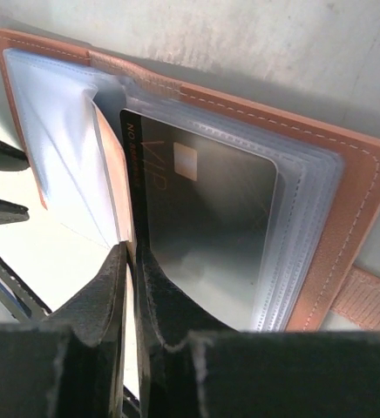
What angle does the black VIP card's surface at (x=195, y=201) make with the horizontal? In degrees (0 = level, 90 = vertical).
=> 2°.
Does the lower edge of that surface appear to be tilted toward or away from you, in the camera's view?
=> Away.
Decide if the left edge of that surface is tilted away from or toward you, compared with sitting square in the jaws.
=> Away.
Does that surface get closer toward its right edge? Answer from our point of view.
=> Yes.
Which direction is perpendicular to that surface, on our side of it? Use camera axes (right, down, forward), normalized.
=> [-0.56, 0.50, -0.66]
